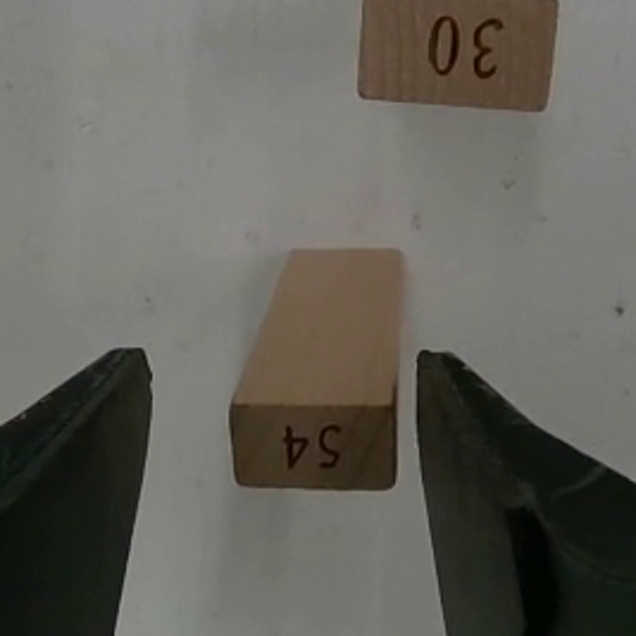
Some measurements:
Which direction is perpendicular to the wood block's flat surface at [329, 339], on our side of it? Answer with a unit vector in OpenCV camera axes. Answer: [-0.02, -0.93, -0.36]
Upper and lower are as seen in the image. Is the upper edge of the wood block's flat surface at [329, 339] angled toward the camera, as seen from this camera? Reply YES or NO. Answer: NO
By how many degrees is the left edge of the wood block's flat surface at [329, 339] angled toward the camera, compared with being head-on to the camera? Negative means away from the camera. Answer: -2
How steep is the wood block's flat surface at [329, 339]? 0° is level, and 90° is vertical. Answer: 89°
